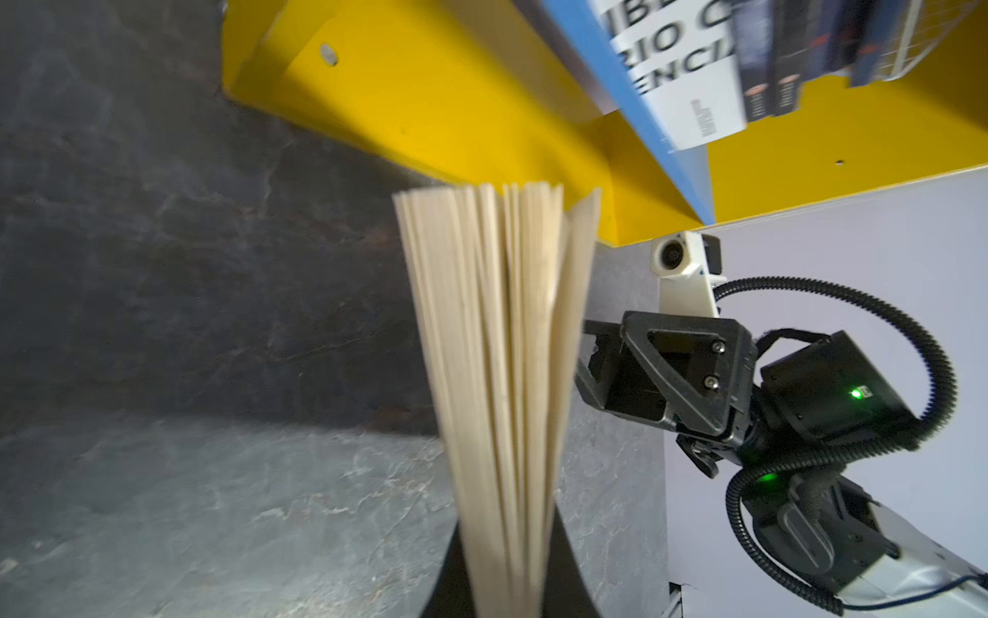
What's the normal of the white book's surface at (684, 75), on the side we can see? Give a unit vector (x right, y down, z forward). [0.05, 1.00, -0.06]
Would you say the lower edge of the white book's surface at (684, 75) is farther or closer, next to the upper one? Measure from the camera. farther
